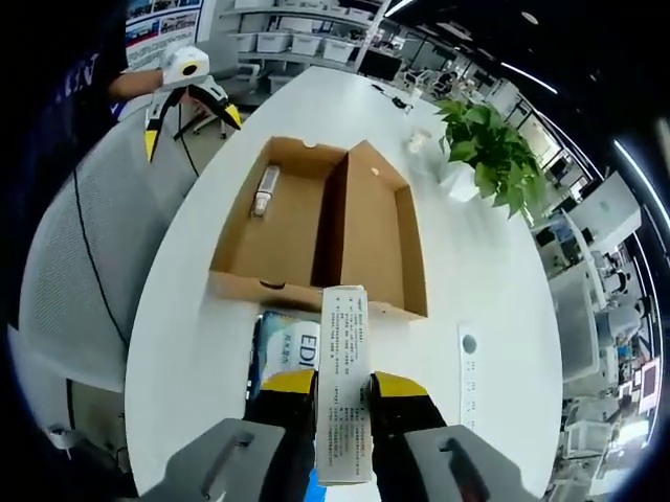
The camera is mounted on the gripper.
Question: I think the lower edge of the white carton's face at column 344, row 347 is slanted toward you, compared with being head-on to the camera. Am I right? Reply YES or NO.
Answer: YES

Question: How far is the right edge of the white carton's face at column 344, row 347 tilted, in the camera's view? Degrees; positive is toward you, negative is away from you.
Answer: -5

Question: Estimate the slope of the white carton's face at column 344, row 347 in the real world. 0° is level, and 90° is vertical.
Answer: 16 degrees.

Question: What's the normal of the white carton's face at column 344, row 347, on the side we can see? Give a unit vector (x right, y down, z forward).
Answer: (0.05, -0.66, -0.75)

